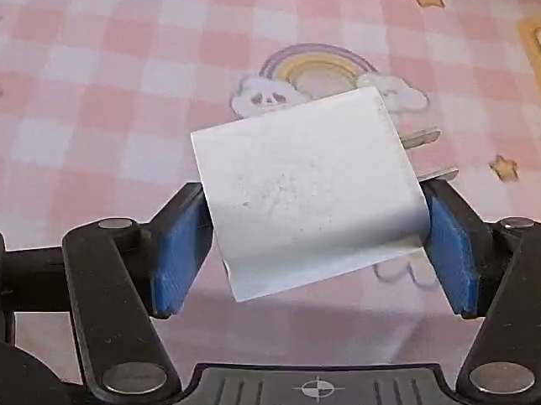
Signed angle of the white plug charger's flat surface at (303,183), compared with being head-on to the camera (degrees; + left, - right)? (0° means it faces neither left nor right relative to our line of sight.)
1

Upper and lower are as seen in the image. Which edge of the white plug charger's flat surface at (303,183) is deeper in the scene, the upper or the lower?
The upper edge.

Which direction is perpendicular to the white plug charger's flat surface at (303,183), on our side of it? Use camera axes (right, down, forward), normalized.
x=-0.07, y=-0.36, z=-0.93

